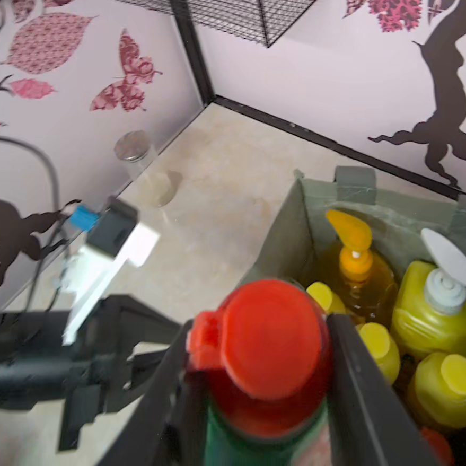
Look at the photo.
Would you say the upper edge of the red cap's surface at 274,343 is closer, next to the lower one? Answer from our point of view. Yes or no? No
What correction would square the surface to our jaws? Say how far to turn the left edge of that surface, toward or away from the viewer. Turn it away from the viewer by 6°
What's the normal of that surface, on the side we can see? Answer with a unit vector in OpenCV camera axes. (0.02, -0.39, -0.92)
